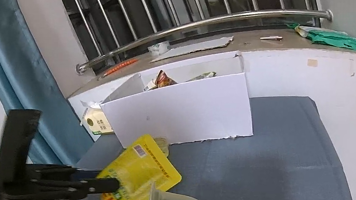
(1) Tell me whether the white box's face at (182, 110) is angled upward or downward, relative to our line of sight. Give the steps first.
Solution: Normal (right, down, forward): x=-0.22, y=0.43, z=-0.87
Result: down
